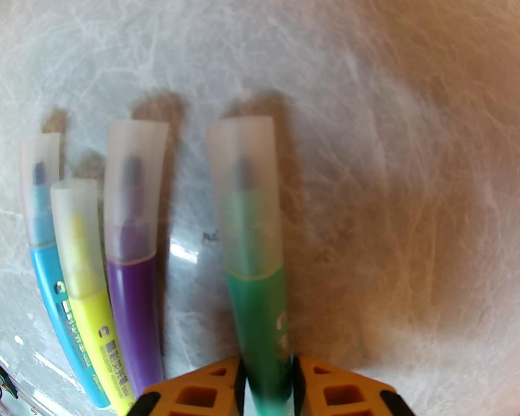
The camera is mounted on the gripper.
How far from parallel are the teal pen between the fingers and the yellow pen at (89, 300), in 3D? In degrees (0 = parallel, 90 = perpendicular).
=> 12°
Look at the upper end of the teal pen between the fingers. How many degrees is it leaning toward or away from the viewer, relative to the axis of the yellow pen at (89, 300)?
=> 0°
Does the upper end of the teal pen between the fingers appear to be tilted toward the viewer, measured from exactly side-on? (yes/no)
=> yes
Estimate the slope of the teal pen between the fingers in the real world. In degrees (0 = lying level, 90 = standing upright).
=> 2°
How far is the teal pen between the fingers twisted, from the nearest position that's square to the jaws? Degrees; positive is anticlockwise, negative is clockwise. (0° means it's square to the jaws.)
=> 6
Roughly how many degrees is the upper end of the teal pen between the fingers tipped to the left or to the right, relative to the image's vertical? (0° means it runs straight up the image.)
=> left by 7°
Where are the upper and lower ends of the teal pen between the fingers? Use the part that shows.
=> (237, 117) and (276, 415)
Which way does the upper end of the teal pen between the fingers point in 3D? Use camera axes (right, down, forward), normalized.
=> [-0.11, -0.97, -0.23]
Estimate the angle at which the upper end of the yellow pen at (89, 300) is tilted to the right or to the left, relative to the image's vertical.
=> left by 13°
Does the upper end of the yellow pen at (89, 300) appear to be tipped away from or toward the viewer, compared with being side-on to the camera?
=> toward
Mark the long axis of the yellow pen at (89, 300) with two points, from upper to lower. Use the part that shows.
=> (75, 178) and (129, 414)
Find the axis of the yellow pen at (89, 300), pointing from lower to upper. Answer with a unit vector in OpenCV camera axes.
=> [0.10, -0.97, -0.23]
